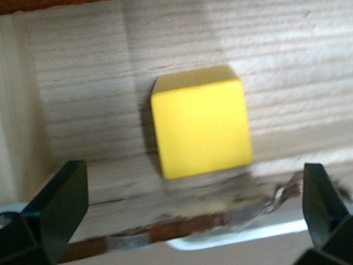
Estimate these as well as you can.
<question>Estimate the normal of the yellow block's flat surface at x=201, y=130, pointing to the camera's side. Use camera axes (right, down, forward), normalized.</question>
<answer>[-0.02, 0.33, -0.94]</answer>
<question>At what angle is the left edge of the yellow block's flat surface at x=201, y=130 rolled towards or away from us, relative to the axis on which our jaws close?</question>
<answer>5° towards us</answer>
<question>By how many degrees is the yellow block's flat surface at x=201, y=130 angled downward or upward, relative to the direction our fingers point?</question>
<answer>2° upward</answer>
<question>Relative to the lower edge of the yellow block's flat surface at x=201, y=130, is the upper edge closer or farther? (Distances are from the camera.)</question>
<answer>Closer</answer>
